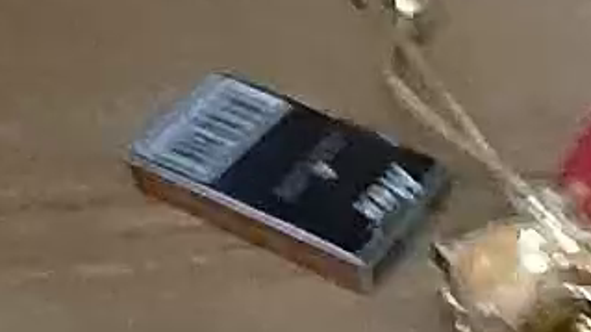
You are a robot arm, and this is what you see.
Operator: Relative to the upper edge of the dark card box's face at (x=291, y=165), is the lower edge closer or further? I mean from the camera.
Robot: Closer.
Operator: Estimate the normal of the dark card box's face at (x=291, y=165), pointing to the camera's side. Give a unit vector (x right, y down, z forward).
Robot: x=-0.03, y=-0.73, z=-0.68
